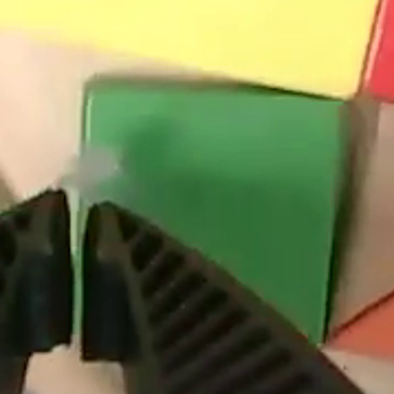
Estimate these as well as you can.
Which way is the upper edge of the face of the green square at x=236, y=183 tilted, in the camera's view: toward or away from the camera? Toward.
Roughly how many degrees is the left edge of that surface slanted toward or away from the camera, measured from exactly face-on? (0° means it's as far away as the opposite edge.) Toward by 7°.
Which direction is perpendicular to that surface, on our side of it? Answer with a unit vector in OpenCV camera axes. (0.08, 0.27, -0.96)
